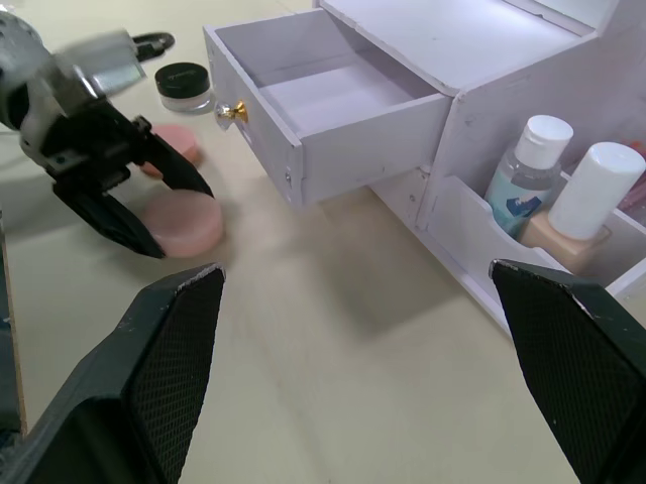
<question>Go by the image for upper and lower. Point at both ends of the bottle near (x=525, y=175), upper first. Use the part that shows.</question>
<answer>(x=556, y=118) and (x=496, y=228)</answer>
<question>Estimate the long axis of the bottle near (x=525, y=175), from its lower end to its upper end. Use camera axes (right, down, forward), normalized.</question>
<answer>x=0.11, y=-0.72, z=-0.68</answer>
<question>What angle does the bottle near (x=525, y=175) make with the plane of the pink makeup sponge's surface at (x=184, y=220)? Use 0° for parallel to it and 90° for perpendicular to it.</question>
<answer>79°</answer>
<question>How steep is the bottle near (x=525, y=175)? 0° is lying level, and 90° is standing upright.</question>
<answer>82°</answer>
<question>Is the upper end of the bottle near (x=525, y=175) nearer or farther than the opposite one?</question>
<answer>Nearer</answer>
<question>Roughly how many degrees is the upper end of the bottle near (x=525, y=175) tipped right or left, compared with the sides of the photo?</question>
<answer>Right by 29°</answer>
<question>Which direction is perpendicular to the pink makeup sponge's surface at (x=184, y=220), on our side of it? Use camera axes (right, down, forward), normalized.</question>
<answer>x=0.15, y=-0.58, z=-0.80</answer>
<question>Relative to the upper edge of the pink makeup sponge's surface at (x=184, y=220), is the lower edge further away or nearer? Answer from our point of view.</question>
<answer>Nearer</answer>
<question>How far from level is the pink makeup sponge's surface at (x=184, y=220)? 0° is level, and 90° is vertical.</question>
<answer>8°</answer>
